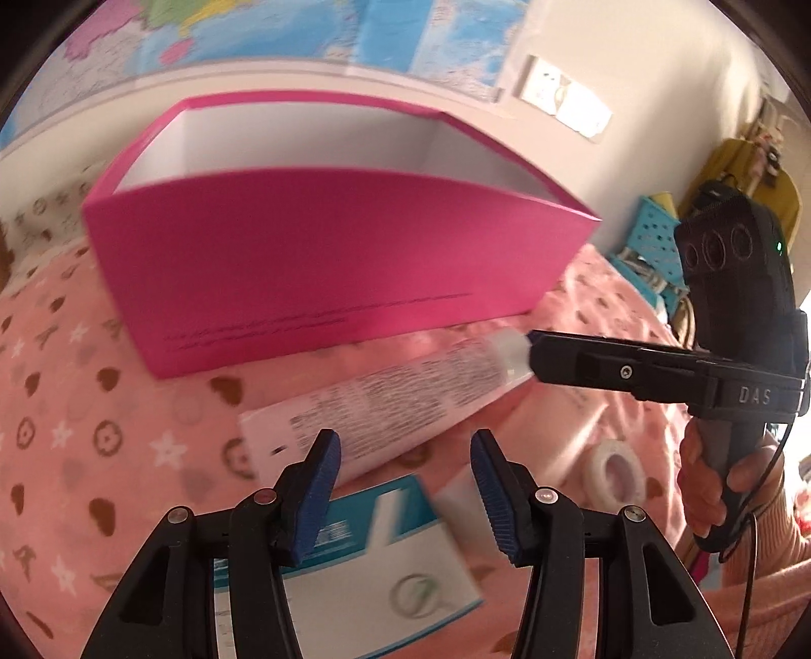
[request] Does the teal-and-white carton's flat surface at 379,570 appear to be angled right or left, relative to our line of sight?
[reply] Right
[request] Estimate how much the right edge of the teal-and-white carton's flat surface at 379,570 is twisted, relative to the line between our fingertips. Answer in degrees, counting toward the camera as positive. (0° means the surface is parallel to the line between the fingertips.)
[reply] -14
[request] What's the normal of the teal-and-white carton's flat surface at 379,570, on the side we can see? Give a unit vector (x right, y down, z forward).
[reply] [0.26, -0.68, -0.68]
